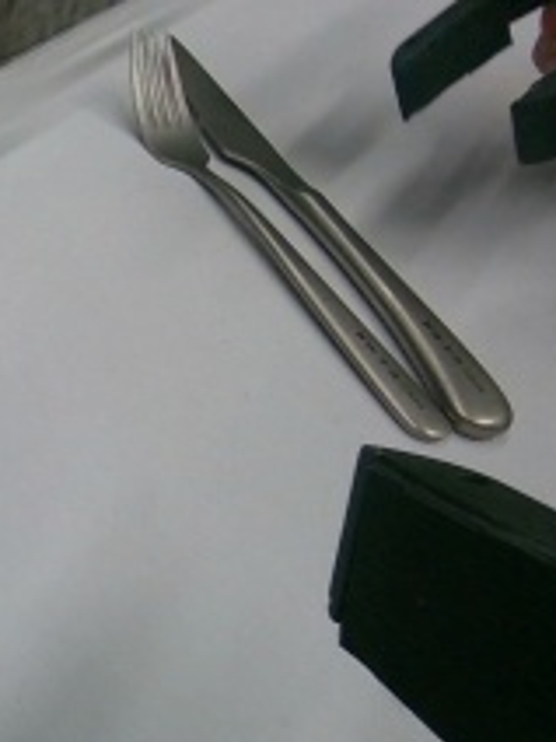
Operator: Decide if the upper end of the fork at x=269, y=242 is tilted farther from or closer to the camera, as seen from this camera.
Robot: Farther from the camera.
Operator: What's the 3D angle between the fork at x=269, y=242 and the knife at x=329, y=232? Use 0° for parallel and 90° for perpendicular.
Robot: 1 degree.
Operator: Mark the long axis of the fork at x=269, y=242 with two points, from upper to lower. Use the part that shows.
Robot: x=109, y=59 and x=438, y=439
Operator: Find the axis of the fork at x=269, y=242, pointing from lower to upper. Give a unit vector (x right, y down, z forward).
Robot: x=-0.49, y=-0.72, z=0.50
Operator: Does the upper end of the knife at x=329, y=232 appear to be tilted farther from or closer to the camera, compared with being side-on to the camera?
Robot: Farther from the camera.
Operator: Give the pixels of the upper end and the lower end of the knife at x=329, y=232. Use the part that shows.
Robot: x=162, y=57 and x=512, y=426
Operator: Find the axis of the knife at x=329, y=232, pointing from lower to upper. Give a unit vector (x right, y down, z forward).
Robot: x=-0.47, y=-0.71, z=0.52
